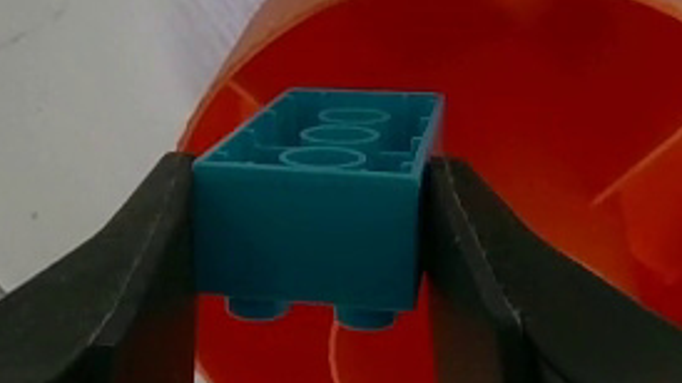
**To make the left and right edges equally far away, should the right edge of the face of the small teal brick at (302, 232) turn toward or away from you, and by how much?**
turn it 9° away from me

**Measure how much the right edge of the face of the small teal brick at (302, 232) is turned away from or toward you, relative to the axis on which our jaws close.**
8° toward

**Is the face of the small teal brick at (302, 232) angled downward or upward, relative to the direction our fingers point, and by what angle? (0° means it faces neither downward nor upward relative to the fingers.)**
42° up

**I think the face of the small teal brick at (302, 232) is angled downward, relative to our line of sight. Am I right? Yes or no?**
yes

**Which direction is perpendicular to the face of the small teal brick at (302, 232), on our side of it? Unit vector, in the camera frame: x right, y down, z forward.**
x=-0.12, y=0.27, z=-0.95

